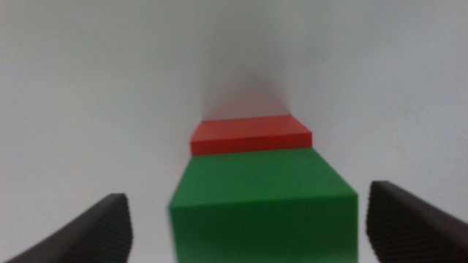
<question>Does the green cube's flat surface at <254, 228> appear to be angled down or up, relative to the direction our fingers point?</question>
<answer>Up.</answer>
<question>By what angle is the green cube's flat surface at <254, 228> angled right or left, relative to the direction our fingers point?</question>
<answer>2° right.</answer>
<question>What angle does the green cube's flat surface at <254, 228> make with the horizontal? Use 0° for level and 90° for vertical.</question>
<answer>4°.</answer>
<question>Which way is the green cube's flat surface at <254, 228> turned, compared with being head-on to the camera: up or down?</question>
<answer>Down.</answer>
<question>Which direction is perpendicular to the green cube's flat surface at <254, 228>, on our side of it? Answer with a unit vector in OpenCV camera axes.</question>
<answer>x=0.03, y=0.17, z=-0.99</answer>
